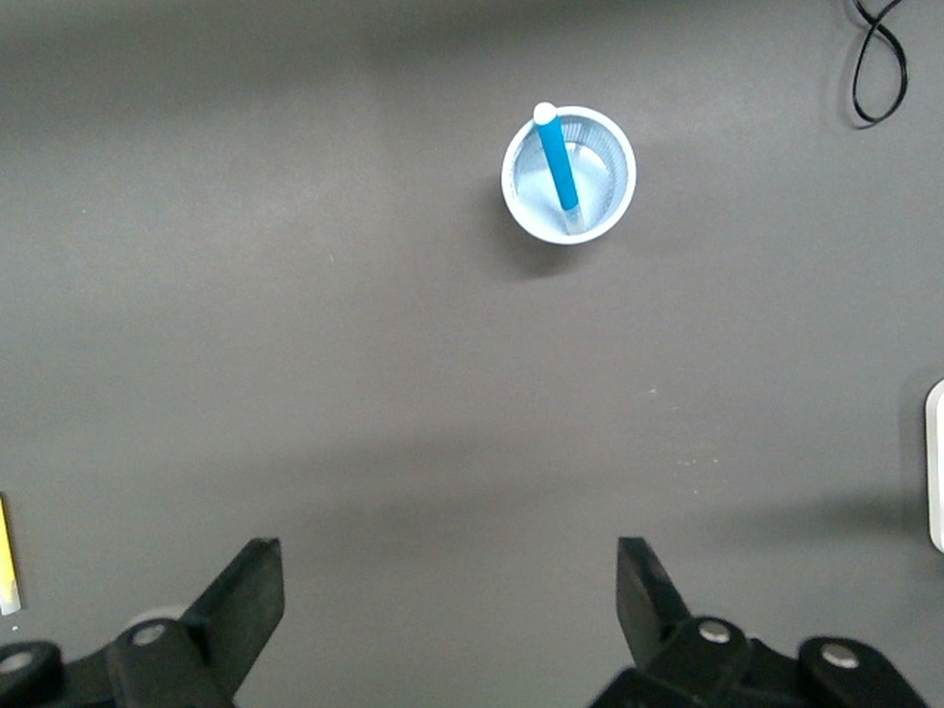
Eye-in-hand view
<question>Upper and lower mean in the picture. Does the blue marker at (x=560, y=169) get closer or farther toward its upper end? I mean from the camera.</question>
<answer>Closer.</answer>
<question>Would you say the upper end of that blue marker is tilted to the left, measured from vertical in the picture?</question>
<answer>Yes.</answer>
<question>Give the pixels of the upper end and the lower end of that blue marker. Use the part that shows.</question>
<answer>(x=542, y=102) and (x=577, y=233)</answer>
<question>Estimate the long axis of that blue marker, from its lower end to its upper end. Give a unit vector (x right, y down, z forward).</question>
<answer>(-0.31, -0.37, -0.88)</answer>
